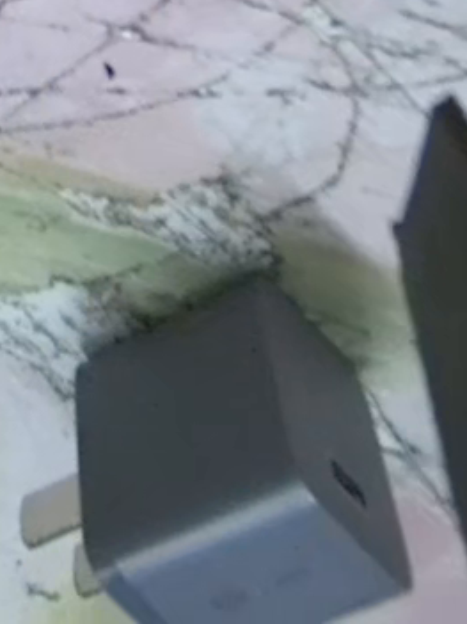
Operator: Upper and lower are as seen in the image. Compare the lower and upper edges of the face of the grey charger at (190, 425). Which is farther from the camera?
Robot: upper
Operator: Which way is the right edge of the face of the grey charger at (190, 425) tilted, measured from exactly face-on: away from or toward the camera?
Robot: toward
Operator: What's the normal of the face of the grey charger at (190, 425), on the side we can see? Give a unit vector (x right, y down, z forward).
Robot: (-0.45, -0.30, -0.84)
